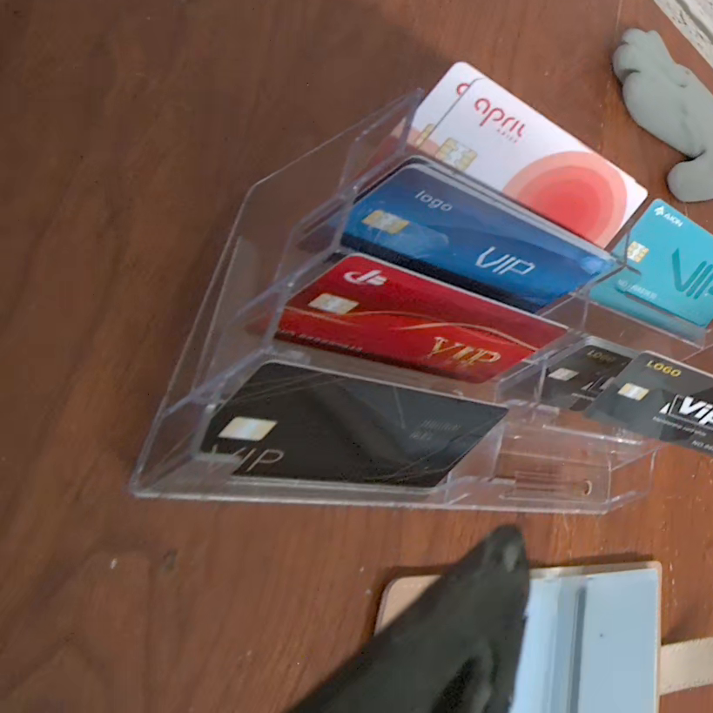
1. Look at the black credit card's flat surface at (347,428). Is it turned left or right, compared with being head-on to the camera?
Right.
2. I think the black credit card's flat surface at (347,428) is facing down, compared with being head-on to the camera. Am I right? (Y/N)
Y
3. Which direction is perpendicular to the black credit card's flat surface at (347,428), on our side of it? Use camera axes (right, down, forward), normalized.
x=0.10, y=0.73, z=-0.67
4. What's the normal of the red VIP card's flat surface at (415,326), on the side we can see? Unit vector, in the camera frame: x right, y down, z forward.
x=-0.07, y=0.89, z=-0.46
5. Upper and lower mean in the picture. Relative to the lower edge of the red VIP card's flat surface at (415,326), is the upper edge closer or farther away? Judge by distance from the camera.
Closer.
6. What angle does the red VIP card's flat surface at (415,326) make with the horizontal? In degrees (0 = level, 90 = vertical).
78 degrees.
